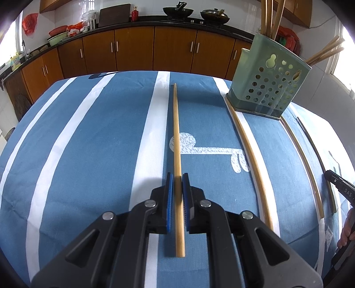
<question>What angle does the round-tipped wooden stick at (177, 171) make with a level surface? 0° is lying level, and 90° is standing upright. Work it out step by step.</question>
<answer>Ends: upper (174, 83); lower (180, 257)
Axis, lower to upper (right, down, forward): (-0.03, -0.76, 0.64)
Up: (0.11, -0.62, -0.77)
Result: 1°</answer>
